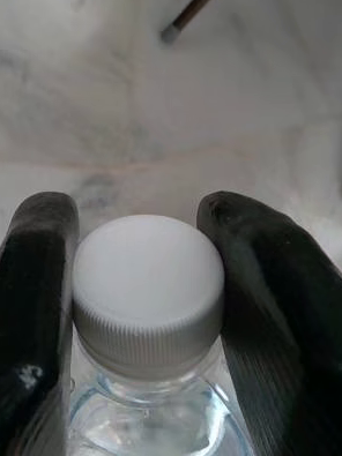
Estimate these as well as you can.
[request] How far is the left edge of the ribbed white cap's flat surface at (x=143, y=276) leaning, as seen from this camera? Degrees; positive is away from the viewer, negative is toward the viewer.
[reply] -2
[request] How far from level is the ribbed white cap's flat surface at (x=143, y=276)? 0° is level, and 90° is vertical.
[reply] 42 degrees.
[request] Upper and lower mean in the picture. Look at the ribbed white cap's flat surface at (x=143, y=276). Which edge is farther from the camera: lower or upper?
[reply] The upper edge.
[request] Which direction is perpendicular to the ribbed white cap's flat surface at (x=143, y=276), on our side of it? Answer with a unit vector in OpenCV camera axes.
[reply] (0.06, -0.70, -0.72)
